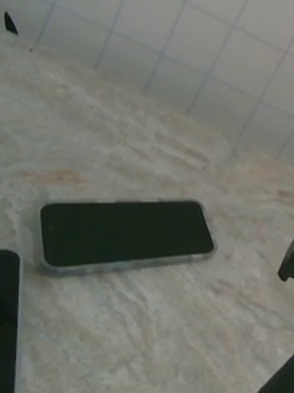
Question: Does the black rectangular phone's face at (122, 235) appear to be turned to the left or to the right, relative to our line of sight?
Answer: right

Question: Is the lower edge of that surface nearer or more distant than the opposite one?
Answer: nearer

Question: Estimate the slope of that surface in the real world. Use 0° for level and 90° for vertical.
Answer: 2 deg

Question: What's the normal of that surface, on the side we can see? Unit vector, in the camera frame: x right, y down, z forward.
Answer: x=0.28, y=-0.66, z=-0.69

